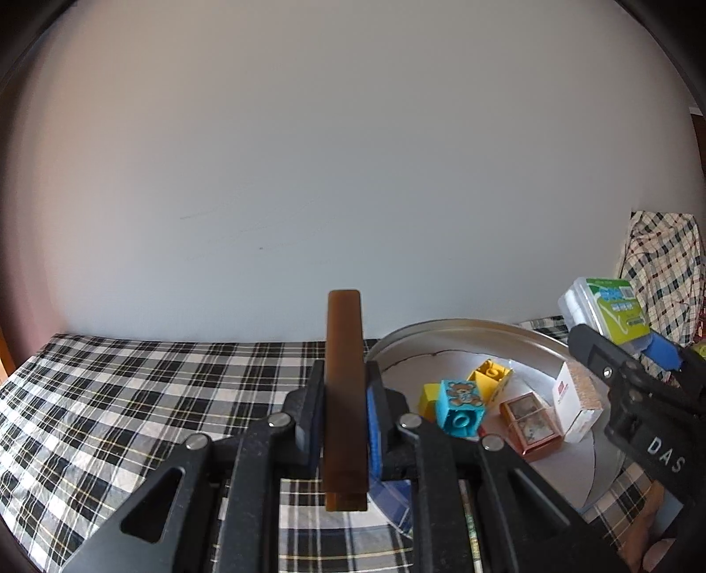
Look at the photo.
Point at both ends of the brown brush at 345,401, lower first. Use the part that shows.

348,511 and 343,290

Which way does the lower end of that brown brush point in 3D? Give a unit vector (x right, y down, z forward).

[0.04, 0.76, -0.65]

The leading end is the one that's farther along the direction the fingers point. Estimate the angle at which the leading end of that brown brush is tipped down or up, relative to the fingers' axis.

37° up

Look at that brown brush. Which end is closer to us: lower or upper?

Lower

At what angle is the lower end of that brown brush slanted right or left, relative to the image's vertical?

1° right

